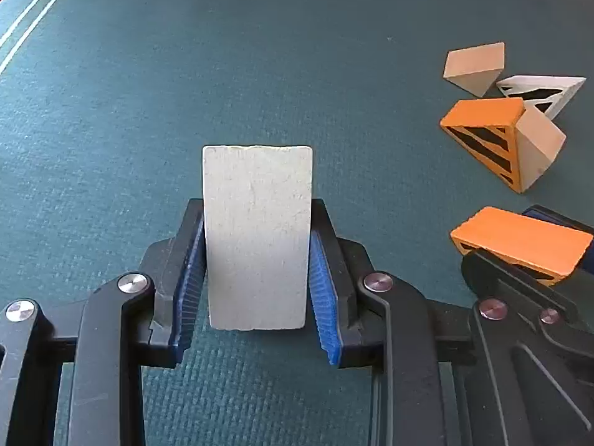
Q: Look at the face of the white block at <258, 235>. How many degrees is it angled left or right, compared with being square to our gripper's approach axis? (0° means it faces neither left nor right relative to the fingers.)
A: right by 2 degrees
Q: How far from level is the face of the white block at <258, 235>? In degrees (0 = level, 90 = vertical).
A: 45 degrees
